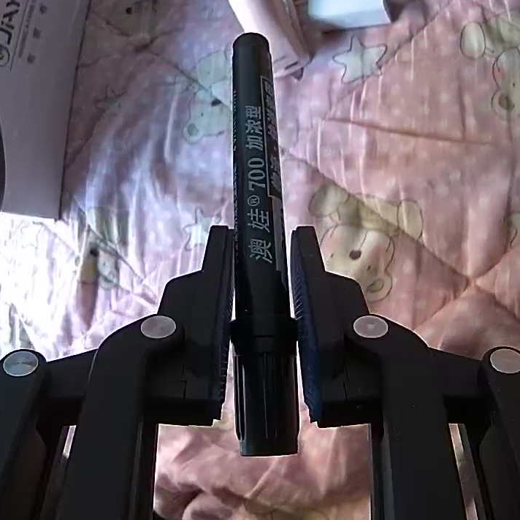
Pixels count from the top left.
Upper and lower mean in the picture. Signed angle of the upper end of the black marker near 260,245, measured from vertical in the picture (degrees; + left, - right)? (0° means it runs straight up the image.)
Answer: 2
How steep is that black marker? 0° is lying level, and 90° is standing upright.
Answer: 17 degrees
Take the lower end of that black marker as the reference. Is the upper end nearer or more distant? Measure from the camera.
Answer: more distant
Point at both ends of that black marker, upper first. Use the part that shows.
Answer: 251,32 and 269,456
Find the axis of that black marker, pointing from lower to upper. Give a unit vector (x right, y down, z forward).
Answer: (-0.04, -0.94, 0.33)
